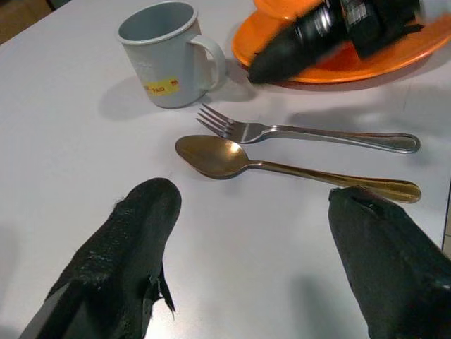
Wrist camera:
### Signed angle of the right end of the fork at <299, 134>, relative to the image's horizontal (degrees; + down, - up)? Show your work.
Ends: right <420, 142>; left <196, 127>
Result: 4

